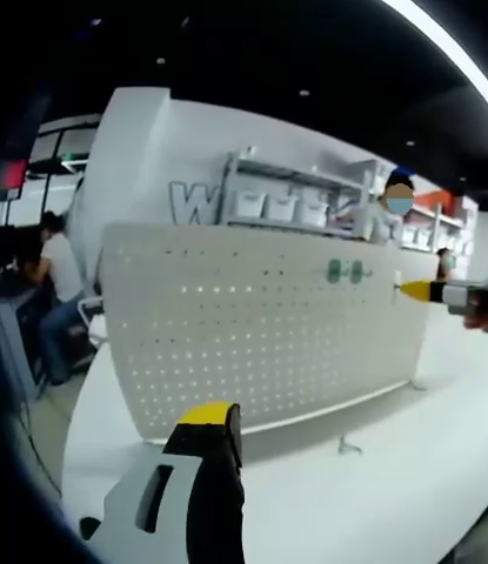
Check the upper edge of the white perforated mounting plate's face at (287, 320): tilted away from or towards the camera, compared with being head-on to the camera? Towards the camera
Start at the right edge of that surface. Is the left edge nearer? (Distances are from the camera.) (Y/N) Y
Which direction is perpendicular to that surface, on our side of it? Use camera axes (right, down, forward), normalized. x=0.22, y=0.19, z=-0.96
